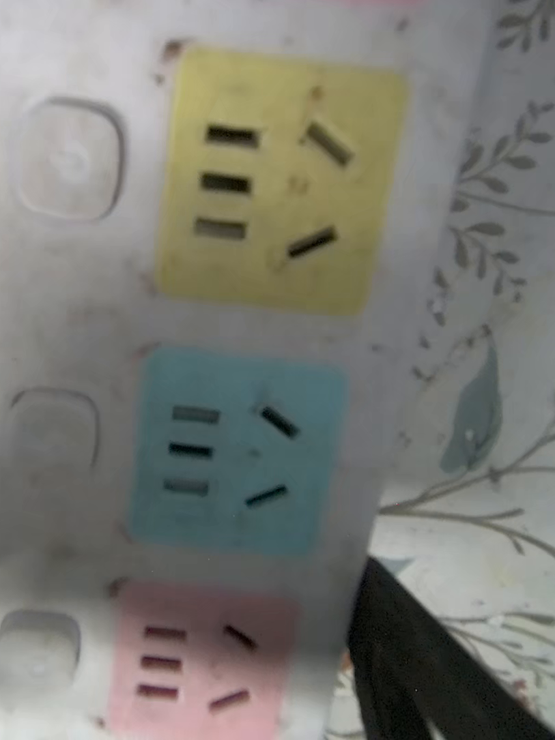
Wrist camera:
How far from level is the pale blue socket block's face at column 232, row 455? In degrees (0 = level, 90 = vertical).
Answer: 2 degrees
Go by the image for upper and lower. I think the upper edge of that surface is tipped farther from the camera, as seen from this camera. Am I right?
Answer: Nope
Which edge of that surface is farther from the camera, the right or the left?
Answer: Right
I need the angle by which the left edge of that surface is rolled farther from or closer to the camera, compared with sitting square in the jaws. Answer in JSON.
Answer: {"direction": "closer", "degrees": 1}
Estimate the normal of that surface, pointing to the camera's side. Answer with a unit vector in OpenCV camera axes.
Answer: x=0.28, y=0.33, z=-0.90
